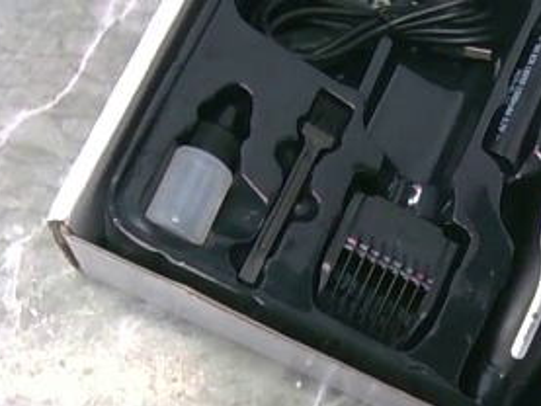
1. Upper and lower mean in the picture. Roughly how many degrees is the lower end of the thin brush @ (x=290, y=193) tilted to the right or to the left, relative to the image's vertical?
27° left
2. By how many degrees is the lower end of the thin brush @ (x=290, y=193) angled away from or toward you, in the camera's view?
23° toward
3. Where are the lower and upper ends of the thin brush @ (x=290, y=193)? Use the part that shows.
(x=245, y=283) and (x=337, y=99)
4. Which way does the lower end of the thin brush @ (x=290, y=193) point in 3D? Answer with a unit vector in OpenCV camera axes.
[-0.44, 0.82, -0.37]
